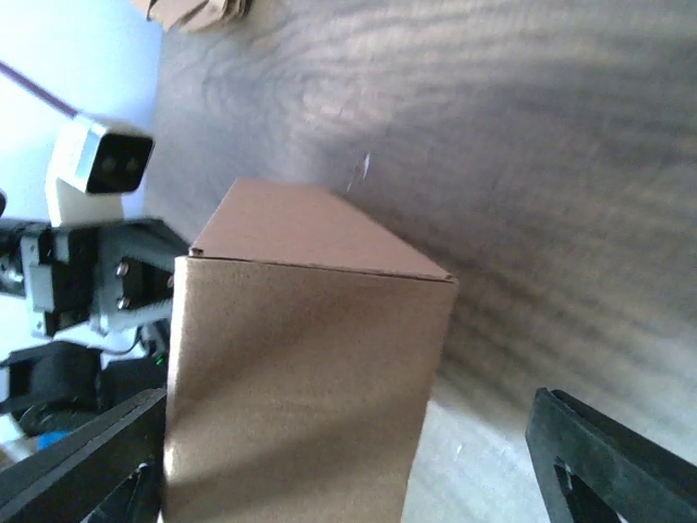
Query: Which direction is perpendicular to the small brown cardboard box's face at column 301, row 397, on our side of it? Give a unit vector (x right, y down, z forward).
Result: x=0.15, y=0.23, z=-0.96
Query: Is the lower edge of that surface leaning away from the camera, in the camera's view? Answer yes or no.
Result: Yes.
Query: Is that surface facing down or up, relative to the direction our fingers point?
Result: Up.
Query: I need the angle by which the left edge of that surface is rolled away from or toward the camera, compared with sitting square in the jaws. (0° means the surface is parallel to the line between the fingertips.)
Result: 9° toward.
